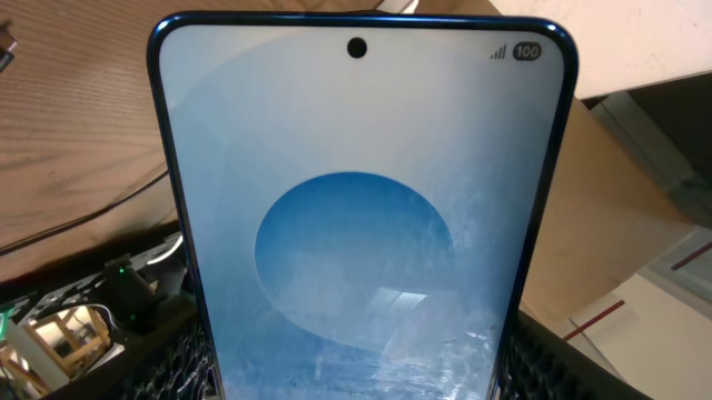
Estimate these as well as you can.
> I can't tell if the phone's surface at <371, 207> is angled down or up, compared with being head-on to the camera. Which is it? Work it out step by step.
Normal (right, down, forward): (-0.03, 0.36, -0.93)
Result: down
